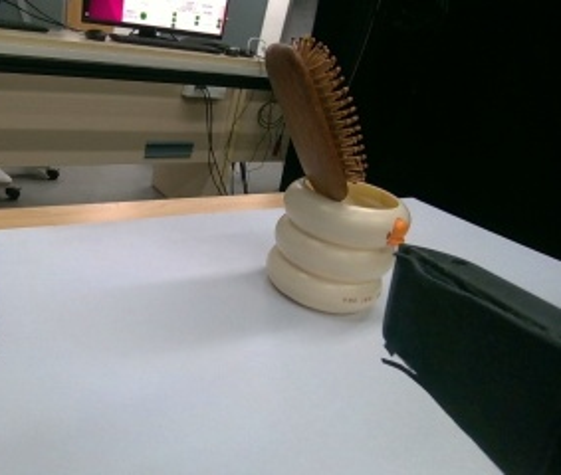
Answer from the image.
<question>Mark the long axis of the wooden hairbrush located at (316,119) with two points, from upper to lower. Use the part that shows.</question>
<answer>(287,36) and (344,199)</answer>
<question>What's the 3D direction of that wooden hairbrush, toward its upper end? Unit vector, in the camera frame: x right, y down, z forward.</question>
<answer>x=-0.33, y=-0.83, z=-0.45</answer>
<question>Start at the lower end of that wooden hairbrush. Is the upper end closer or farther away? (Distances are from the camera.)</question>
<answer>Closer.</answer>
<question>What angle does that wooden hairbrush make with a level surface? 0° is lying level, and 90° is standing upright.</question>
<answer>56 degrees.</answer>
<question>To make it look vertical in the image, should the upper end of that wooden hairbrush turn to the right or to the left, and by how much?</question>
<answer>Turn it to the right by 19 degrees.</answer>
